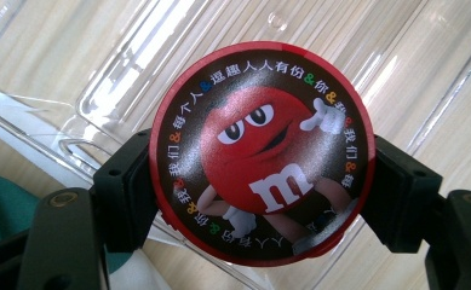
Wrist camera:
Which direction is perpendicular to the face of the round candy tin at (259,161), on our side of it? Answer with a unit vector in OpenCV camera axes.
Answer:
x=-0.01, y=0.07, z=-1.00
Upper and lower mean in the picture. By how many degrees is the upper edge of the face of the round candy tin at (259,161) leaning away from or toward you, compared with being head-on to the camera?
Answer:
7° toward
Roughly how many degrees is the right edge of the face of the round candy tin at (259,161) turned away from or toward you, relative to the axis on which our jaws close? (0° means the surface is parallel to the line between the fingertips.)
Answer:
0°
